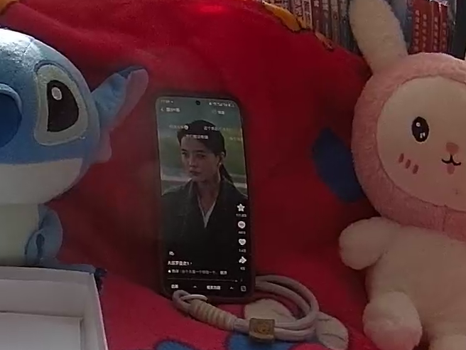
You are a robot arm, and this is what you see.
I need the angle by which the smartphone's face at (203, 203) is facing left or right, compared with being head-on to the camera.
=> 12° right
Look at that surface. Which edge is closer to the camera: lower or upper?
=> lower
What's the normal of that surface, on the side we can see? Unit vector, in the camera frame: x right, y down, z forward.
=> (0.26, -0.22, -0.94)
